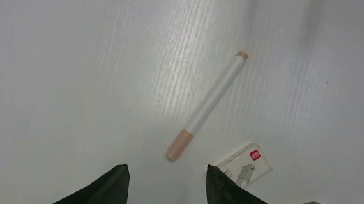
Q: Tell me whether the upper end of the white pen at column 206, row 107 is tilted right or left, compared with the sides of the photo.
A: Right.
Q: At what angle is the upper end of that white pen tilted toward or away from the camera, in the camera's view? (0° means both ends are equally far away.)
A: Away from the camera by 10 degrees.
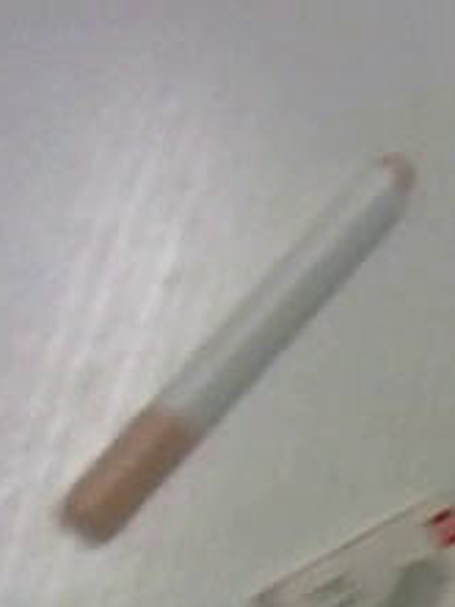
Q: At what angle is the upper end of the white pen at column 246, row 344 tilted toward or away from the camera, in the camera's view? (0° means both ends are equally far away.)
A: Away from the camera by 26 degrees.
